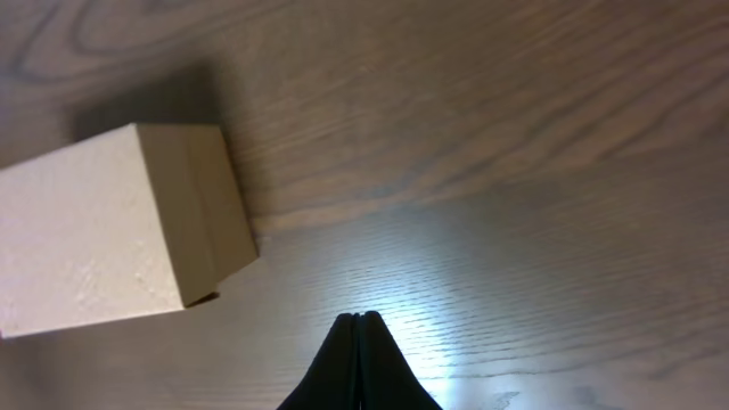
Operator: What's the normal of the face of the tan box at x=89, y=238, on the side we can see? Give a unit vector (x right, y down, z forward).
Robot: (-0.24, 0.12, -0.96)
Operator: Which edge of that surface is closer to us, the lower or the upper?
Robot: upper
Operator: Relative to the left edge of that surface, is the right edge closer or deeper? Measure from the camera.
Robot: closer
